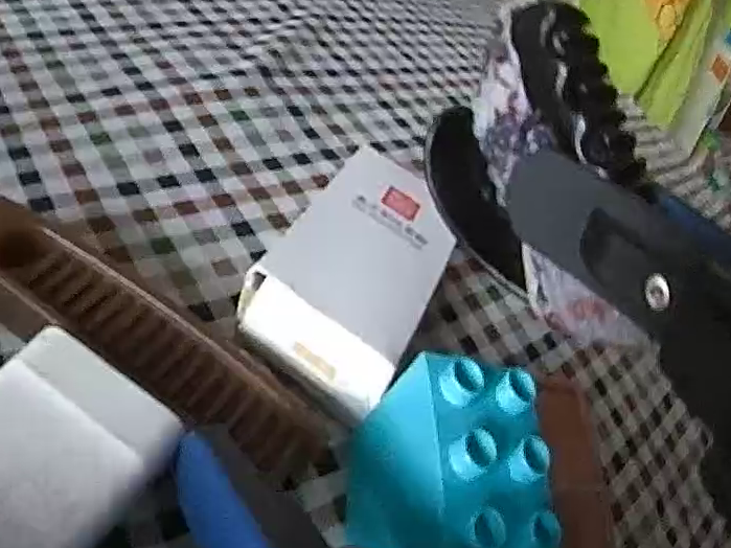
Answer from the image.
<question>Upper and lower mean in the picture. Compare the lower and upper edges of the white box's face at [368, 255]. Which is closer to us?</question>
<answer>Lower</answer>
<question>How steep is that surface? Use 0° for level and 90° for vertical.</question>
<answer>1 degree</answer>
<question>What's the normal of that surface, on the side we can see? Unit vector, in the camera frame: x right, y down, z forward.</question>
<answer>x=0.44, y=-0.63, z=-0.64</answer>
